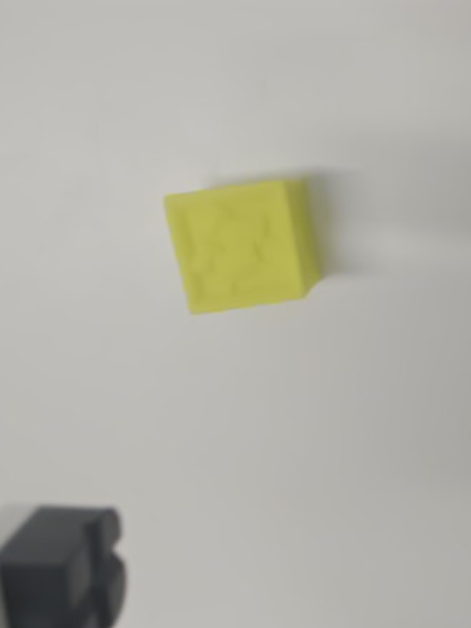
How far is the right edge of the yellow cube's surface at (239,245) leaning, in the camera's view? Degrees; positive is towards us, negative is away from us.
14
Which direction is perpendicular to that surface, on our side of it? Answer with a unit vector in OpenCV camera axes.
x=-0.24, y=0.20, z=-0.95
